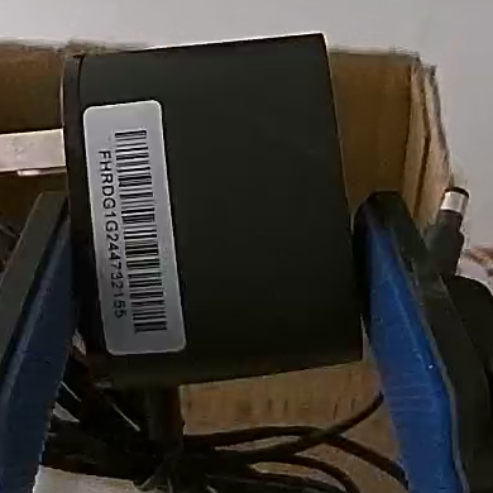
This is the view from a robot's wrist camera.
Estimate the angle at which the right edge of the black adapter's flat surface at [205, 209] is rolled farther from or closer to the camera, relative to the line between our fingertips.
closer to the camera by 6 degrees
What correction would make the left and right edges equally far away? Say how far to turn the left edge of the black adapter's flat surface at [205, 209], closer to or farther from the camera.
turn it closer to the camera by 7 degrees
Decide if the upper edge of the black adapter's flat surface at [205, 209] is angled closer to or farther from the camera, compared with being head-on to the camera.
farther from the camera
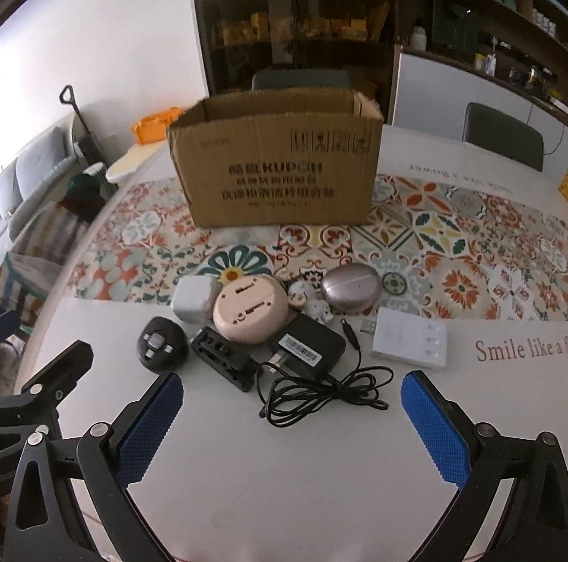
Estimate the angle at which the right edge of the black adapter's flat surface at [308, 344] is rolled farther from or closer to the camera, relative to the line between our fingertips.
closer to the camera by 5 degrees
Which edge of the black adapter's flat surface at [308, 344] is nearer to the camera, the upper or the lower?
the lower edge
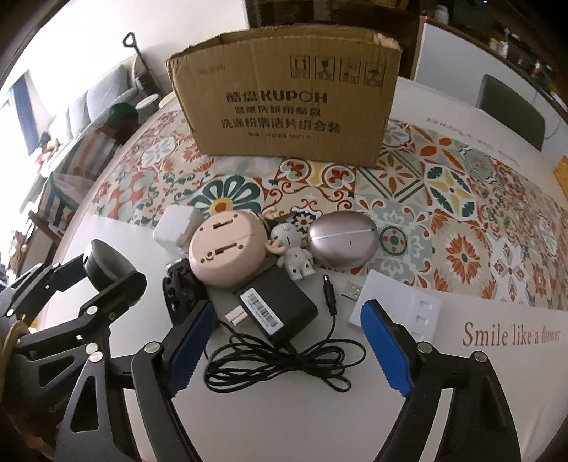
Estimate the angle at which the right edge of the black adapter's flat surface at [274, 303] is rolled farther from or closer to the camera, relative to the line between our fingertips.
closer to the camera by 4 degrees
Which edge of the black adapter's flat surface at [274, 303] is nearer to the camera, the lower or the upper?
the lower edge
